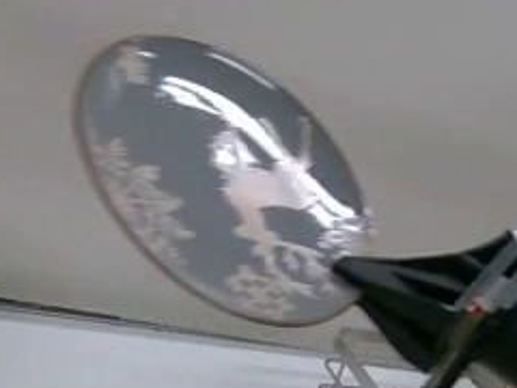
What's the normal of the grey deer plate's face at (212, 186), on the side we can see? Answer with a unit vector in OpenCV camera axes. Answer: (0.57, -0.51, -0.64)
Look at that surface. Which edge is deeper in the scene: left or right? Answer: the right edge
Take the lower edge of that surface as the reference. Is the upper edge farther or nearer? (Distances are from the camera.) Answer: farther
